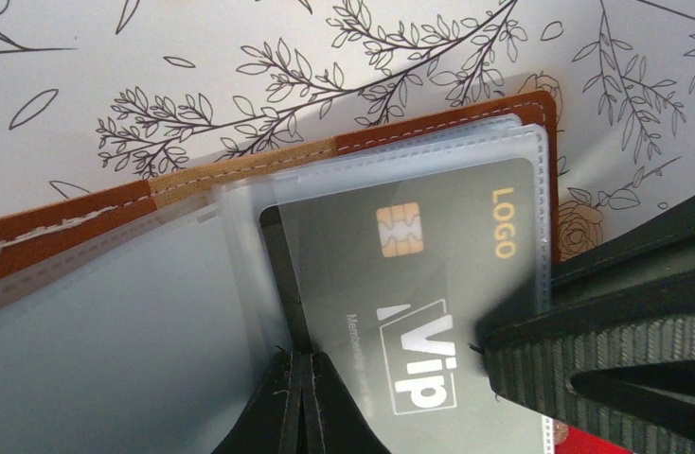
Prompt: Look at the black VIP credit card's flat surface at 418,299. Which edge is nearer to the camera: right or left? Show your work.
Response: Normal (right, down, forward): x=0.11, y=0.33, z=-0.94
Result: left

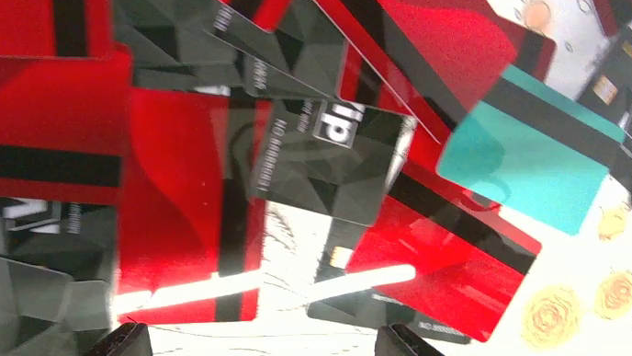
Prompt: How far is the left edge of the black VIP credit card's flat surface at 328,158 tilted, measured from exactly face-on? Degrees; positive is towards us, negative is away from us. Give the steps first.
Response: Normal (right, down, forward): x=0.36, y=0.13, z=-0.93
Result: 23

